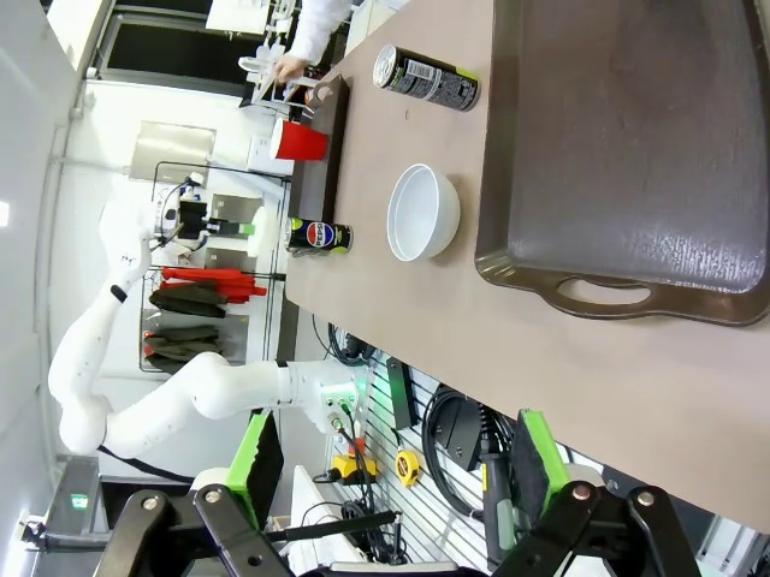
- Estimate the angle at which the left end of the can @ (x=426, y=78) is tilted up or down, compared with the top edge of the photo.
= 18° up
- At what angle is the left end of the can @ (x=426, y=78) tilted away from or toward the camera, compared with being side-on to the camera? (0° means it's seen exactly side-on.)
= 27° toward
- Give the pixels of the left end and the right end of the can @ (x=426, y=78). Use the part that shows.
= (x=375, y=63) and (x=477, y=96)
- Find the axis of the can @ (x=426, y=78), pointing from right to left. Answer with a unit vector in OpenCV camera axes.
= [-0.89, -0.06, -0.44]
